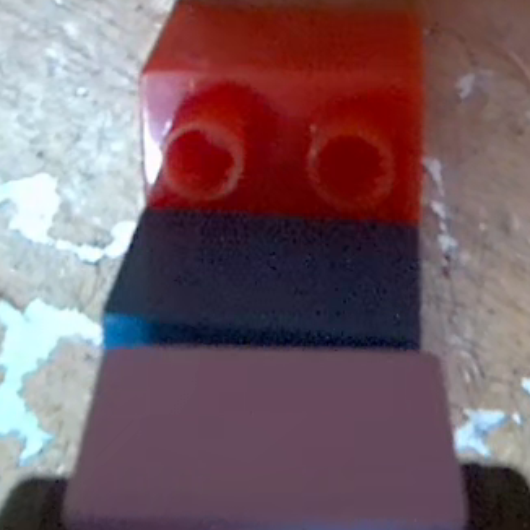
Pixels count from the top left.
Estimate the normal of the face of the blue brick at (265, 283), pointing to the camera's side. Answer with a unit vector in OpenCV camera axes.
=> (0.01, -0.81, -0.59)
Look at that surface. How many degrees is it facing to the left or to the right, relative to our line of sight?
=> 1° to the right
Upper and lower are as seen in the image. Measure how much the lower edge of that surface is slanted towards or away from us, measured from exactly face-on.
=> 53° towards us
